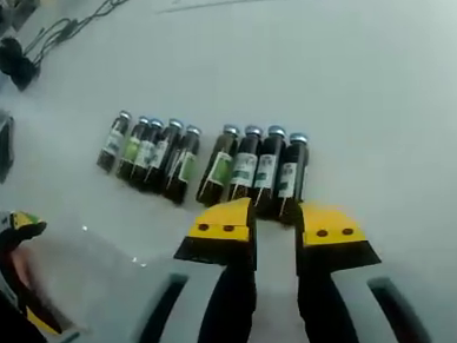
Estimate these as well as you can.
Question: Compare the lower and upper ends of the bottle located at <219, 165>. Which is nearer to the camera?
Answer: lower

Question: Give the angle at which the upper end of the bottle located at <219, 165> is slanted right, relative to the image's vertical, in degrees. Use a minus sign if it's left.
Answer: 18

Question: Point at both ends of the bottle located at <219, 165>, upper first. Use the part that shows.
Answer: <233, 125> and <206, 205>

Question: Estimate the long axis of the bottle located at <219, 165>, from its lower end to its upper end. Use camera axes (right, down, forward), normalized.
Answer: x=0.30, y=-0.93, z=0.19

